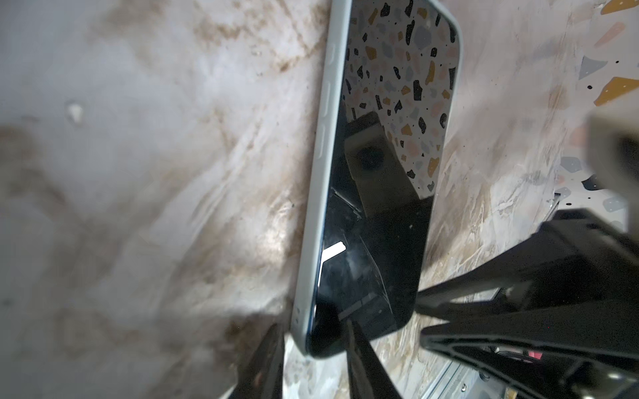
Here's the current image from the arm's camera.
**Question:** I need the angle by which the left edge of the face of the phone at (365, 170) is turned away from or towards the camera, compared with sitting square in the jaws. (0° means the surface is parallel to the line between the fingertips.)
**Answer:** 30° towards

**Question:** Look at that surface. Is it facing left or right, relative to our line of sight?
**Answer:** right

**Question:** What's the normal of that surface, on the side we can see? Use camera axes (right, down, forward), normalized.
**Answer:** [0.52, 0.14, -0.84]

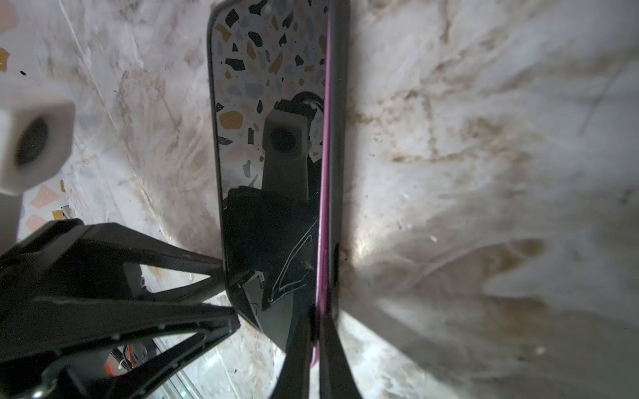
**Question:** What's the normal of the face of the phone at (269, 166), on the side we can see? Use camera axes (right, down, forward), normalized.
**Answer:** [-0.52, 0.19, -0.83]

